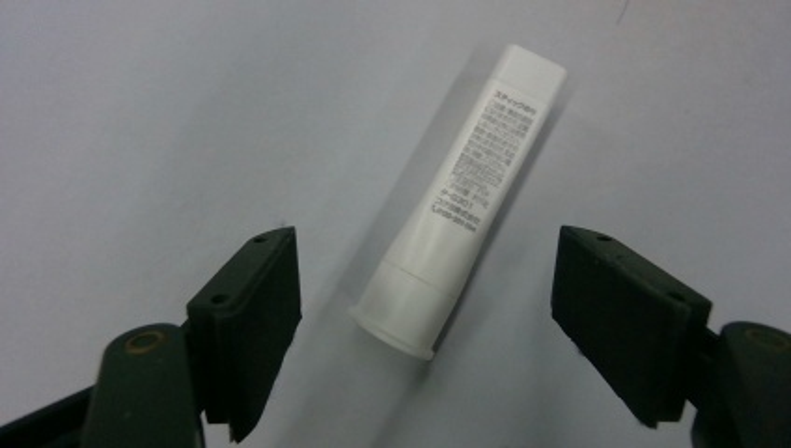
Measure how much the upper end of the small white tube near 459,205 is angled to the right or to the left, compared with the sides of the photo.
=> to the right by 29 deg
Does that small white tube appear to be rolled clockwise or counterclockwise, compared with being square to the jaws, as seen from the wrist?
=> clockwise
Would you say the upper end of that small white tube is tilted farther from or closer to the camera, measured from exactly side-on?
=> farther from the camera
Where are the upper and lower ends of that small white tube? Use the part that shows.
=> 541,58 and 383,340
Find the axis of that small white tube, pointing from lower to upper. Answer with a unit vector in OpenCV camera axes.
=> x=0.49, y=-0.87, z=0.08
